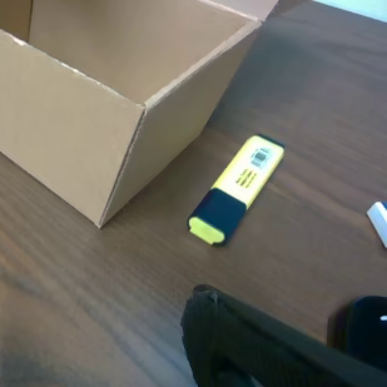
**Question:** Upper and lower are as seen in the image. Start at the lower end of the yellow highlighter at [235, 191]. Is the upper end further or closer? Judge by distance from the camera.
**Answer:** further

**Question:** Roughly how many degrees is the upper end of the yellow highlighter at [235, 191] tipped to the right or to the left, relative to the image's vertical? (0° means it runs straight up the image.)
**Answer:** 36 degrees to the right

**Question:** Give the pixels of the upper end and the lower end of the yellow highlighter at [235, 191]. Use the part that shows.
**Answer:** [272, 140] and [201, 238]

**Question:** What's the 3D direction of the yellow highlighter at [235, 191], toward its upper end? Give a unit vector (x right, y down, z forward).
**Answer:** x=0.41, y=-0.55, z=0.72

